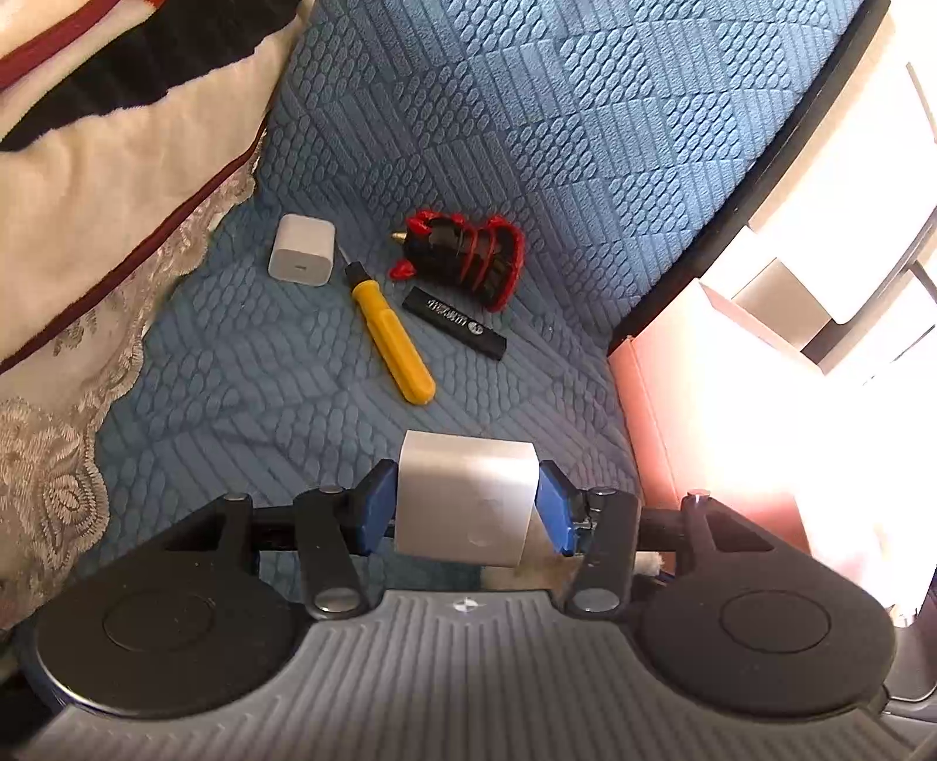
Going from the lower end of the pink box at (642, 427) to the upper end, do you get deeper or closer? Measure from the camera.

deeper

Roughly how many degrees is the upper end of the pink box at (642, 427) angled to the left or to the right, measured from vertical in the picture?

16 degrees left

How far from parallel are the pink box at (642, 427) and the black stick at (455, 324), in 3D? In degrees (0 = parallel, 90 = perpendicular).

70 degrees

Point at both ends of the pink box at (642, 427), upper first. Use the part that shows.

(617, 343) and (664, 511)

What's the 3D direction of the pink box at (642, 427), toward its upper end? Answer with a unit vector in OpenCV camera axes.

[-0.04, -0.79, 0.61]

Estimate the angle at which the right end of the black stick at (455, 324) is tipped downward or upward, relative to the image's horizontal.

31 degrees down

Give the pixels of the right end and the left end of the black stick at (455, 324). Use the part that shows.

(505, 354) and (406, 295)

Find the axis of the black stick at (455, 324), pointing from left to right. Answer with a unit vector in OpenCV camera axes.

[0.85, 0.50, 0.14]

